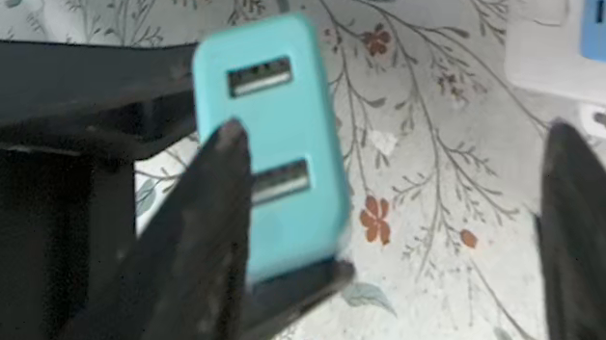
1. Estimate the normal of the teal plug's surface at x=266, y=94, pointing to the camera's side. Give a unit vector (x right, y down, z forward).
[-0.03, -0.13, -0.99]
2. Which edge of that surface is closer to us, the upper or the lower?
the lower edge
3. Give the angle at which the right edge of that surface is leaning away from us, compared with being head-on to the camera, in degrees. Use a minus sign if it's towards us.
-4
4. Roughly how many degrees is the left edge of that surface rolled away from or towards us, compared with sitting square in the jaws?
towards us by 5 degrees
